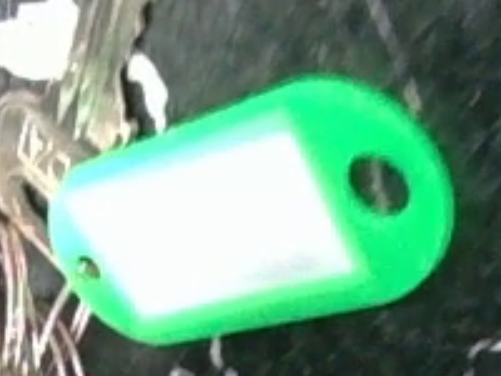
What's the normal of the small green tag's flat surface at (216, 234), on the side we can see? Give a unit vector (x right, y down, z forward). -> [-0.53, 0.44, -0.73]
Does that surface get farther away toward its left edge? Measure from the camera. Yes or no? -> Yes
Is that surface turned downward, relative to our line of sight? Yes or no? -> Yes
